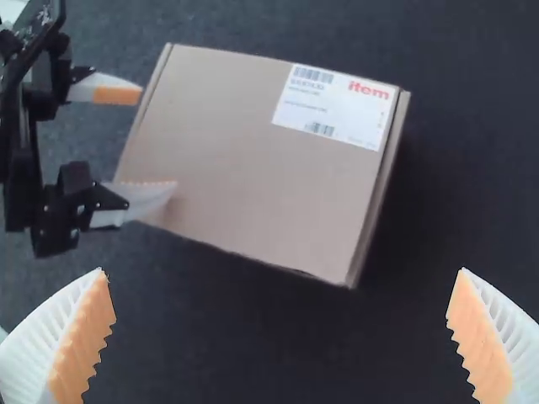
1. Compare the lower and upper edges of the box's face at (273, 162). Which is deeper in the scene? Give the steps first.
Normal (right, down, forward): [-0.28, -0.18, -0.94]
Result: the upper edge
